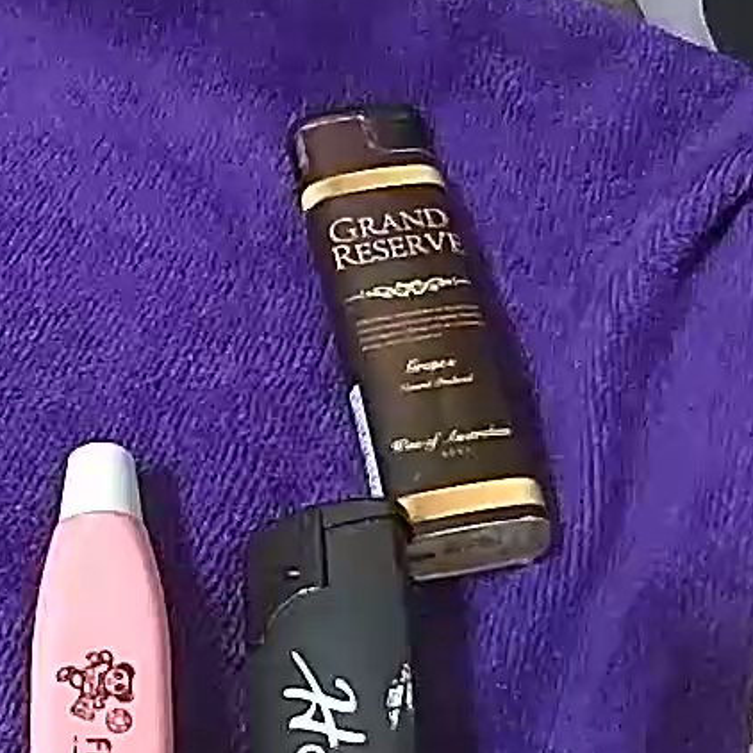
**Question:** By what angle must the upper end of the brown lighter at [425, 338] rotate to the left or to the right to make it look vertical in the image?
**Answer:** turn it 18 degrees to the right

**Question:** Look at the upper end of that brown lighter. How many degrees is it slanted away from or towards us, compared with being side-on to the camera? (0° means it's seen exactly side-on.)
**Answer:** 34 degrees away from us

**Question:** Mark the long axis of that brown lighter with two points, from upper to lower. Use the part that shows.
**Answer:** [341, 105] and [497, 574]

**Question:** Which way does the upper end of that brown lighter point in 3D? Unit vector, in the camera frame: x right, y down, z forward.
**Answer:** (-0.24, -0.82, 0.51)

